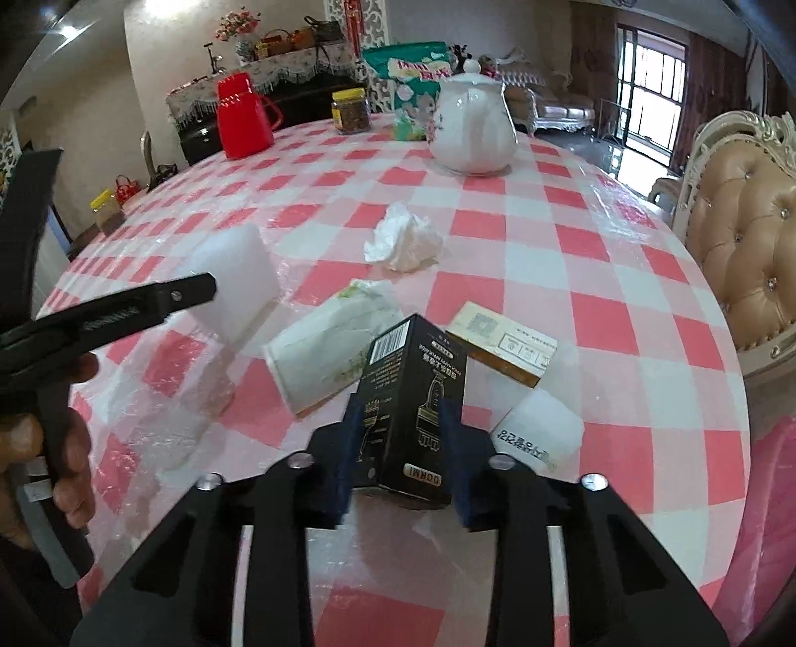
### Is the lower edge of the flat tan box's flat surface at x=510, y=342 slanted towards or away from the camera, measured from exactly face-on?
towards the camera

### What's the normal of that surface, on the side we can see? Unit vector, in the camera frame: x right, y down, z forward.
(-0.12, -0.59, -0.80)

